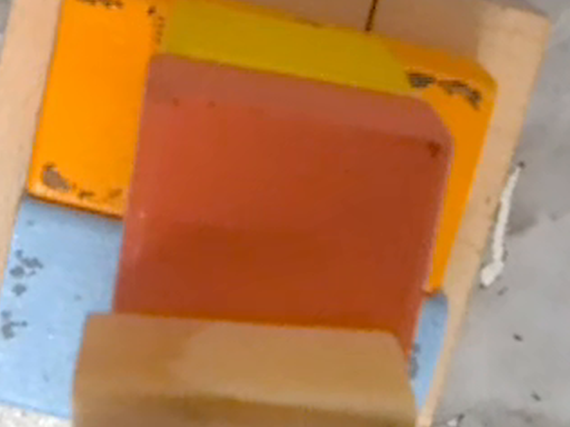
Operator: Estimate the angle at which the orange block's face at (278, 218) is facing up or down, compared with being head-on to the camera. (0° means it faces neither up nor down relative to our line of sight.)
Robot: down by 15 deg
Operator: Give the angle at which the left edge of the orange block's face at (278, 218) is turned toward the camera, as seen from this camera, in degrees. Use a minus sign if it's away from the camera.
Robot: 3
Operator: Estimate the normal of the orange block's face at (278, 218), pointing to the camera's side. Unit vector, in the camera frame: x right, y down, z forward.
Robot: [0.05, 0.26, -0.96]
